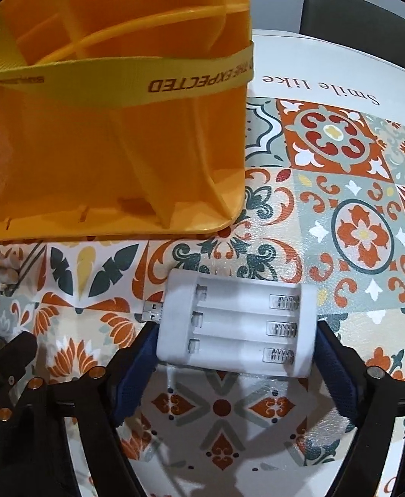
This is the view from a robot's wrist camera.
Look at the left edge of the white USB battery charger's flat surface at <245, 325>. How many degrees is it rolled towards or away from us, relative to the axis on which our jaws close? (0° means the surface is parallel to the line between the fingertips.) Towards by 2°.
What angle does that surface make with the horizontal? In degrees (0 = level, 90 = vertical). 2°.
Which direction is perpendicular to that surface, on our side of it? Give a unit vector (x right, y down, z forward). x=-0.09, y=-0.37, z=-0.92
